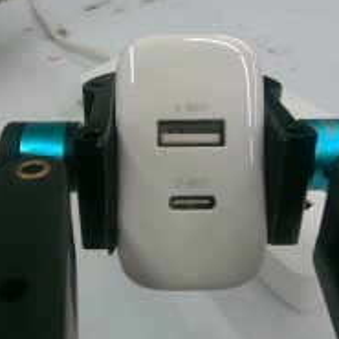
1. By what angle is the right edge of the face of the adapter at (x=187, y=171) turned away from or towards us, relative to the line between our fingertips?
Towards us by 3°
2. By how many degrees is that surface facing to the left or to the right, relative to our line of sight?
To the right by 3°
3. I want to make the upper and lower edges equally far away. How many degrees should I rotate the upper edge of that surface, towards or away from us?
Turn it away from us by 5°
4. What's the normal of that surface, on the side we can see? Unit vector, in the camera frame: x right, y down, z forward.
(0.01, 0.08, -1.00)
